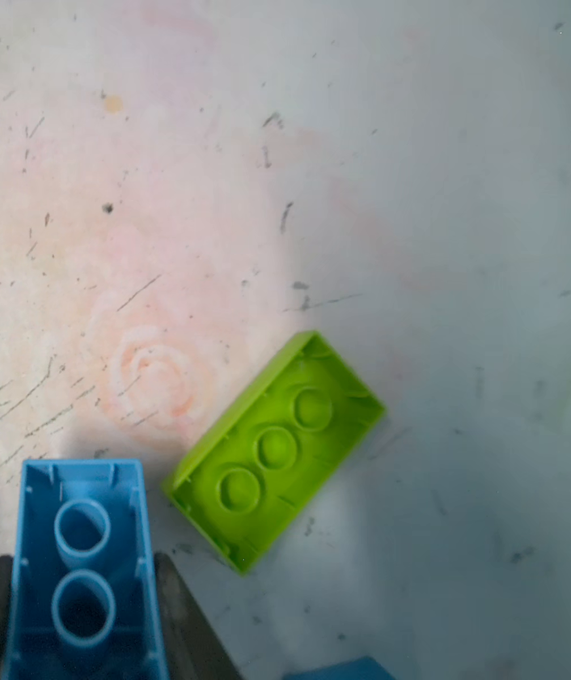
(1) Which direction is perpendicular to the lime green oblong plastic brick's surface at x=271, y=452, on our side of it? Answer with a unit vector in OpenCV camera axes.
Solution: x=0.51, y=-0.08, z=-0.85
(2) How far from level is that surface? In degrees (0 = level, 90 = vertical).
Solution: 2°
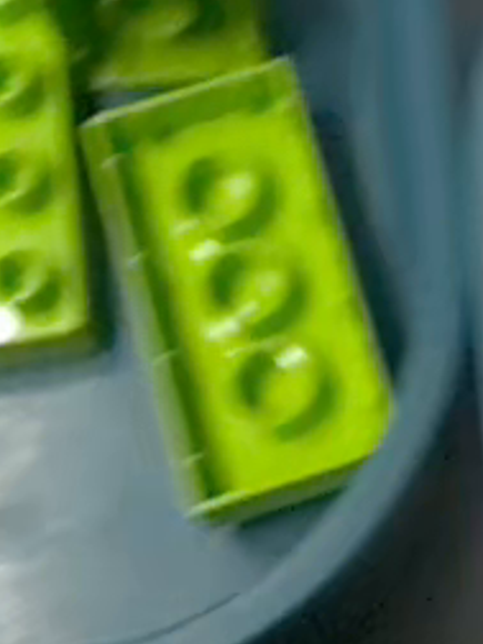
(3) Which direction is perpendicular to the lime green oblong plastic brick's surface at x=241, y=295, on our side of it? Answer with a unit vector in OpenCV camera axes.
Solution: x=-0.30, y=-0.37, z=-0.88
